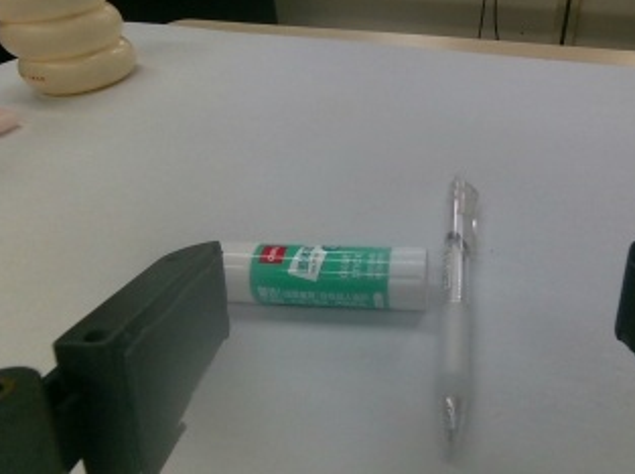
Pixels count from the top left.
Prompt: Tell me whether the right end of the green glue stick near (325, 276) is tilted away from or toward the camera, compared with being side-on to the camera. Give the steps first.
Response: Ends: right (426, 279); left (219, 274)
Axis, left to right (right, down, forward): (0.96, 0.01, -0.29)
Result: toward the camera

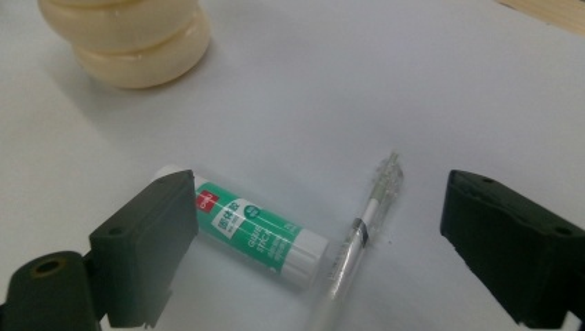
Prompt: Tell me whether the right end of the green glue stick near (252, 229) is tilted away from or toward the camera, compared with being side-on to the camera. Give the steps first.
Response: Ends: right (318, 269); left (185, 188)
Axis, left to right (right, down, forward): (0.86, 0.45, -0.26)
Result: toward the camera

